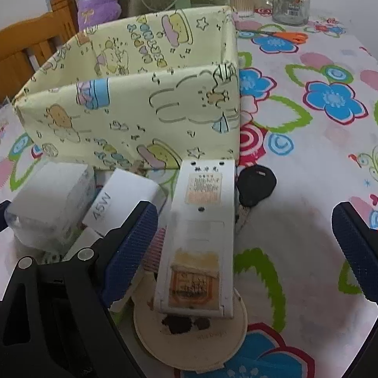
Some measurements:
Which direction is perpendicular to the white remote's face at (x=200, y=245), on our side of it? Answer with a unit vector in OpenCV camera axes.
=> (-0.18, -0.64, -0.75)
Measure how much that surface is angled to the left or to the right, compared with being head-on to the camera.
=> 10° left
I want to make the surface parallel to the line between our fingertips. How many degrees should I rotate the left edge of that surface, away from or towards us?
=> Turn it 2° towards us
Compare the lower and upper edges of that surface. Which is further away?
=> Upper
